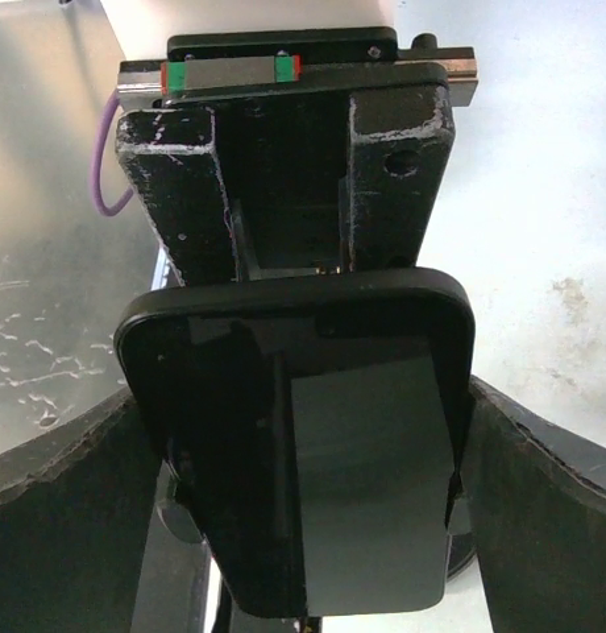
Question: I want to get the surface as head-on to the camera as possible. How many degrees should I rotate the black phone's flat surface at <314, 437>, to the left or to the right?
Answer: turn it to the left by 2 degrees

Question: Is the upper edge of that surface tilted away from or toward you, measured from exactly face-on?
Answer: toward me

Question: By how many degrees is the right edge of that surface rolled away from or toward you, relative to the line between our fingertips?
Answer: away from me by 1 degree

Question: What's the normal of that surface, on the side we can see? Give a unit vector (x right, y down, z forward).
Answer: x=0.01, y=0.62, z=-0.79

